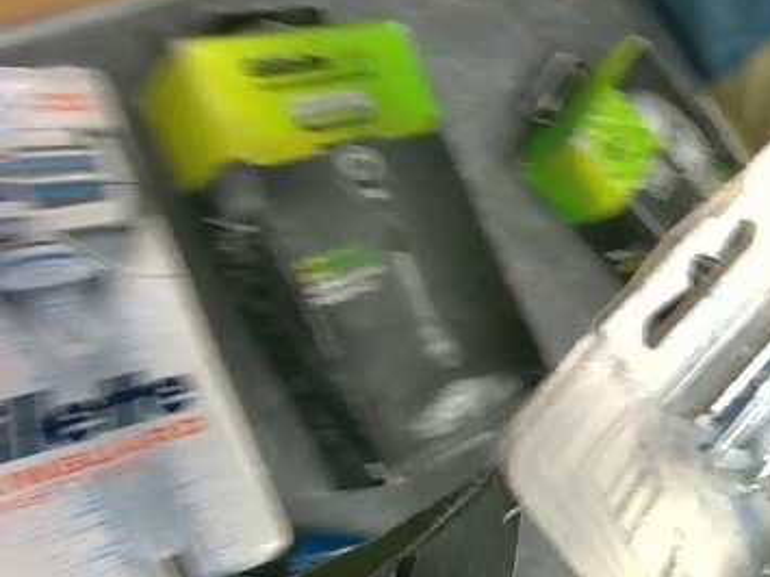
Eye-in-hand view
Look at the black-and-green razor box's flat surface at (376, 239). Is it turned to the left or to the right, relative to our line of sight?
to the right

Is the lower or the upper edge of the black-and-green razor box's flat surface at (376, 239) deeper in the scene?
the upper edge

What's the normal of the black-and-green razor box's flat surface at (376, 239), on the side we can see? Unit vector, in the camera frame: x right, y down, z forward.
x=0.44, y=-0.23, z=-0.87

